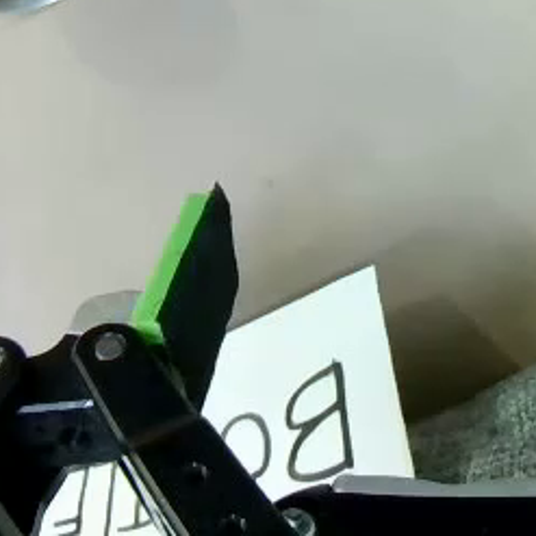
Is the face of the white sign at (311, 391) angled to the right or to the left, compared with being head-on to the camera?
to the left

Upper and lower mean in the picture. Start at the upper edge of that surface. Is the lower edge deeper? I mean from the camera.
no

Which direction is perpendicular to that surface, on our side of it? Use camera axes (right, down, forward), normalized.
x=-0.56, y=-0.57, z=-0.60

